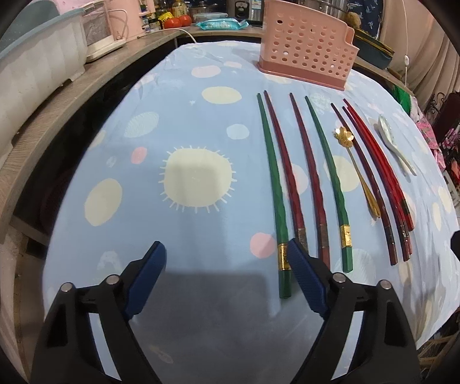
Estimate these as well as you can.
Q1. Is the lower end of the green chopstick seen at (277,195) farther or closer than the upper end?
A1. closer

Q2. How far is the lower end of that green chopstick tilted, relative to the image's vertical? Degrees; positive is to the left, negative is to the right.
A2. -7

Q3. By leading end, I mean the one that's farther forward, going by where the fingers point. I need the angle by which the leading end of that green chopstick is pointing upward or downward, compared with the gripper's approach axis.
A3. 45 deg upward

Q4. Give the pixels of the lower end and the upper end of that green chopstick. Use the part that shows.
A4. (284,298) and (258,93)

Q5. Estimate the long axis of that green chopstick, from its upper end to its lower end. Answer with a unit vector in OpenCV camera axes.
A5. [-0.01, 0.87, -0.50]

